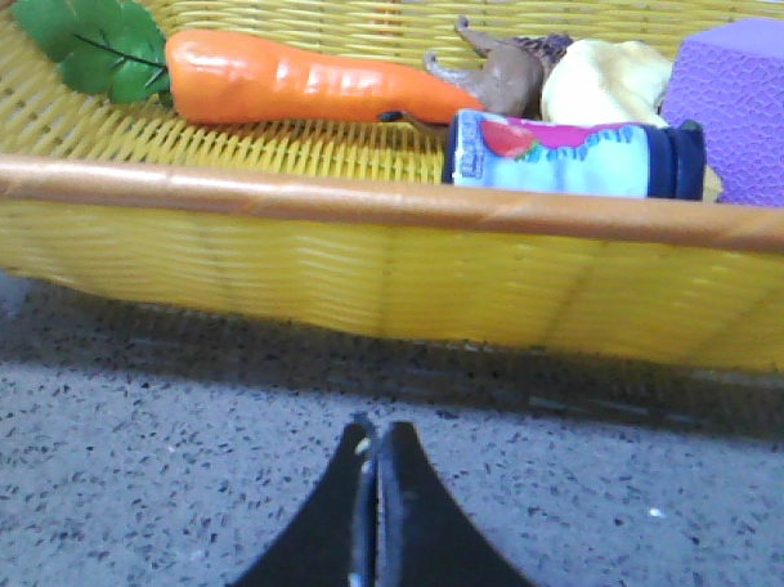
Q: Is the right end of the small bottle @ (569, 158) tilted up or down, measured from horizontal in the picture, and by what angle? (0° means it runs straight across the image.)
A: Down by 5 deg
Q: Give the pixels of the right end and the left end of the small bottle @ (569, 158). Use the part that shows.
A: (707, 169) and (445, 147)
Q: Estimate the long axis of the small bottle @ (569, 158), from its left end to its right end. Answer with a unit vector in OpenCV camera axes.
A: (0.99, 0.10, -0.05)
